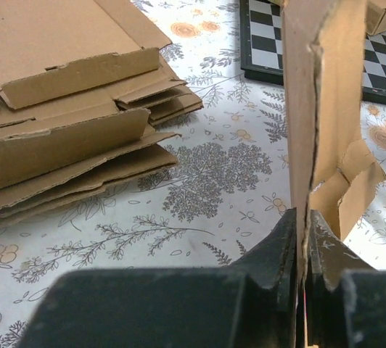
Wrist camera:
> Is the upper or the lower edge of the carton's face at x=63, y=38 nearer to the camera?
lower
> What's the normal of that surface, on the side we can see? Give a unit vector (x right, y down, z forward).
x=0.00, y=-0.58, z=-0.82
